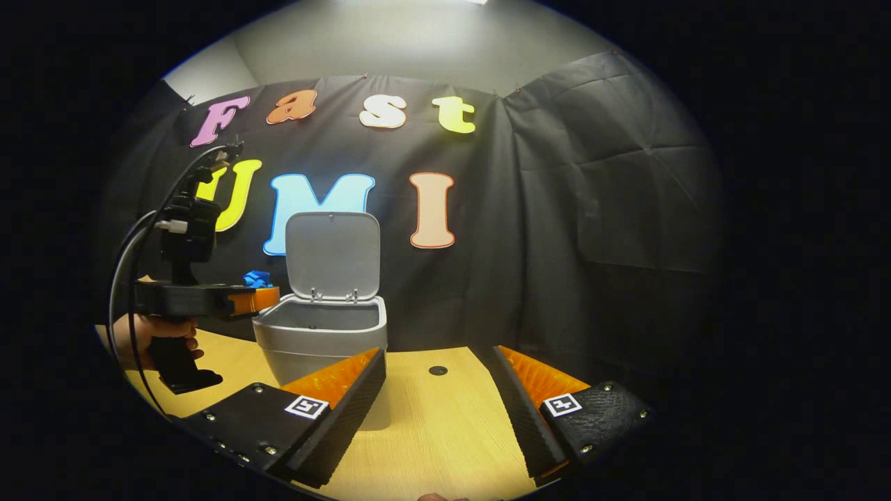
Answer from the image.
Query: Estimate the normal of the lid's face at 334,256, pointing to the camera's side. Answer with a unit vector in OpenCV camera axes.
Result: (0.41, 0.15, -0.90)
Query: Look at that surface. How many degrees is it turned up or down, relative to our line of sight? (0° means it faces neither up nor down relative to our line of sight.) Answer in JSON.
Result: {"direction": "down", "degrees": 10}
